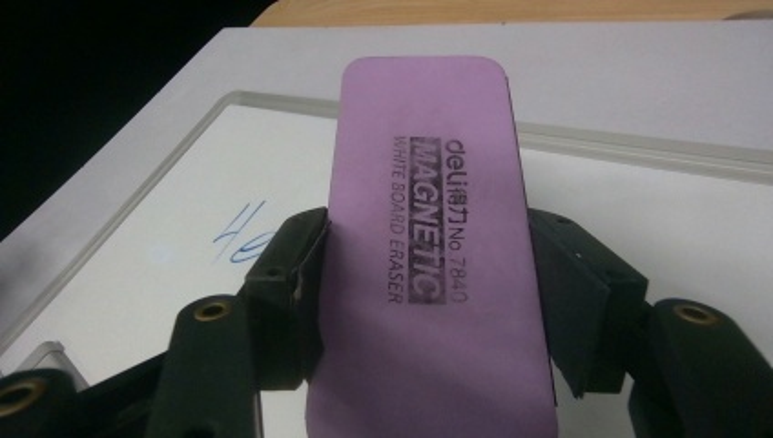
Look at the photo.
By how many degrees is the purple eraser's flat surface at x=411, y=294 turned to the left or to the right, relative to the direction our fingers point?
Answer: 10° to the left
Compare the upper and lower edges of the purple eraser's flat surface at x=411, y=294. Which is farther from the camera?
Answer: the upper edge
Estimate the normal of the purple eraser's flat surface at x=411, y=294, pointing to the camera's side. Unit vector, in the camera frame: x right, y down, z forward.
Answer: [-0.13, -0.37, -0.92]
